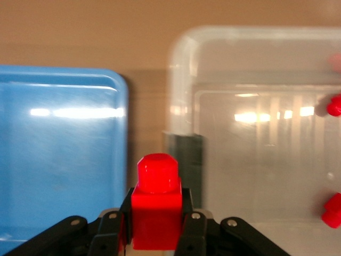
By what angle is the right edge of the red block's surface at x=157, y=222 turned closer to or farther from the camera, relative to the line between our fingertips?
Farther by 2°.
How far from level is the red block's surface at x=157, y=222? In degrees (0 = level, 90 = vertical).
3°.
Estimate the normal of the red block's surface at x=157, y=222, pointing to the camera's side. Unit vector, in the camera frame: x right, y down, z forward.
[0.02, -0.01, -1.00]
